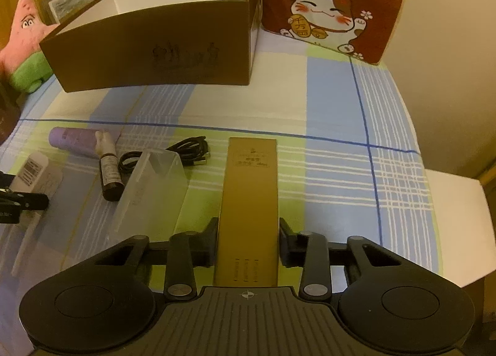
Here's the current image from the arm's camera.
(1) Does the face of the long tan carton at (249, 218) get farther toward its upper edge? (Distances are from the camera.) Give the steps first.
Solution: Normal (right, down, forward): (0.01, -0.51, -0.86)
Result: Yes
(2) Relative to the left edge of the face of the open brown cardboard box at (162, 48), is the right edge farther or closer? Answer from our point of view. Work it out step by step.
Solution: Normal (right, down, forward): (-0.10, 0.88, -0.46)
Result: Closer
